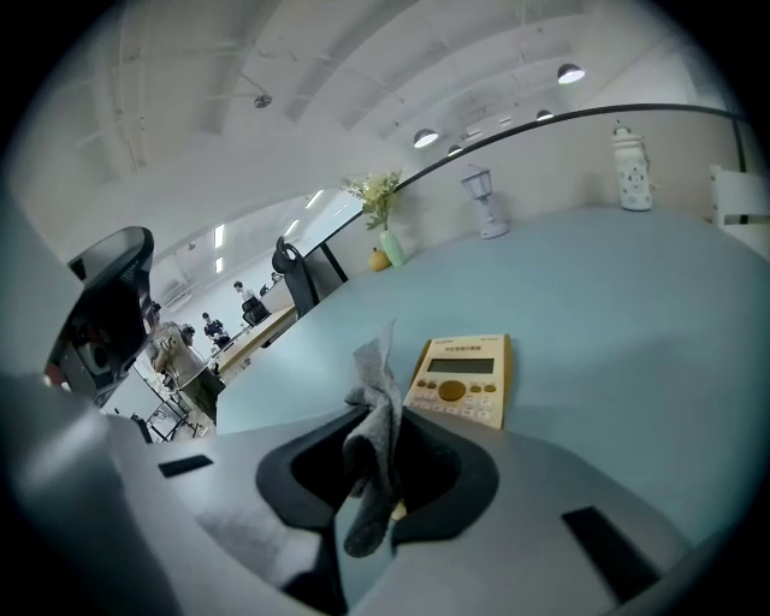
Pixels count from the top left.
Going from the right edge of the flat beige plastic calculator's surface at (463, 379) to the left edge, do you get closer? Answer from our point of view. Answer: Nope
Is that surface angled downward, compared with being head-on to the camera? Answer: Nope
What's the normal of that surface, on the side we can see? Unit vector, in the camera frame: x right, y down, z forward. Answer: [-0.47, -0.80, -0.37]
